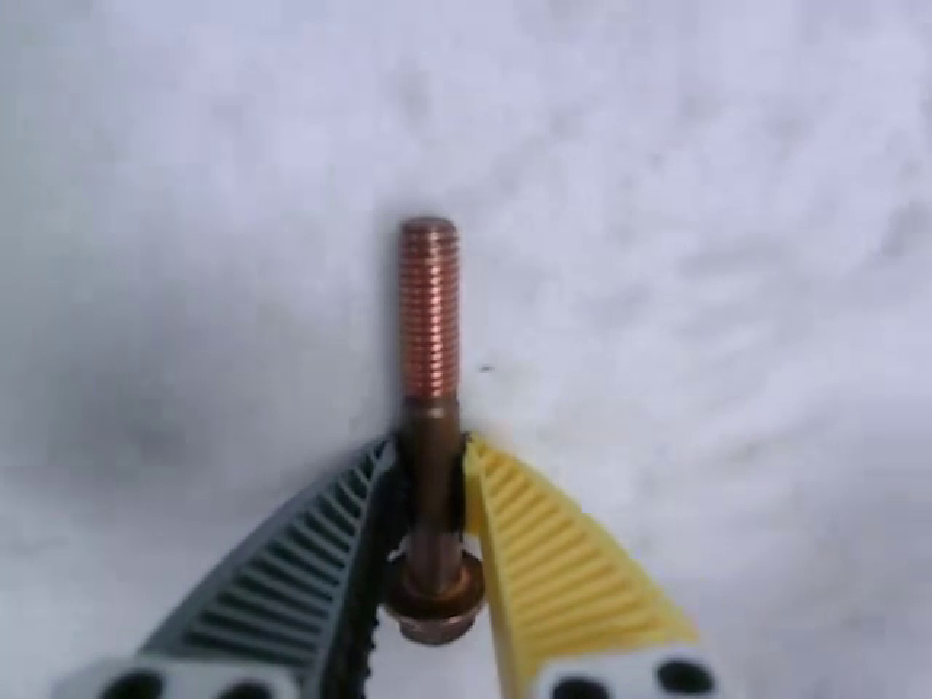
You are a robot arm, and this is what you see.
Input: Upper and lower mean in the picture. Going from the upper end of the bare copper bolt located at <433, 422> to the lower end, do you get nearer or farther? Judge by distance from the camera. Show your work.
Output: Ends: lower <439, 644>; upper <427, 217>
Axis, upper to lower (right, down, forward): x=0.01, y=0.94, z=0.34
Result: Farther.
